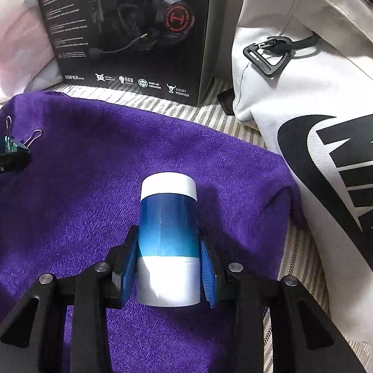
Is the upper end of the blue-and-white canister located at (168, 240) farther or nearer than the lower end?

Farther.

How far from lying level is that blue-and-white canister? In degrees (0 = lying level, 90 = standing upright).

0°.

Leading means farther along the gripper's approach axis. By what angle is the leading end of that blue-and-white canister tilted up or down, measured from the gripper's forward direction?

Up by 46°.

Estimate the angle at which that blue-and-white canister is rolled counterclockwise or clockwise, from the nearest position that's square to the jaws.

Counterclockwise by 2°.

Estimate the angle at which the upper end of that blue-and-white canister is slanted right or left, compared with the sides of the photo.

Left by 2°.

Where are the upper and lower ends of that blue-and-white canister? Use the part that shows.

(166, 172) and (170, 306)

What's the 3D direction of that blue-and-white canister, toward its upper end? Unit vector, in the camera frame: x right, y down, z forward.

[-0.07, -0.88, 0.47]

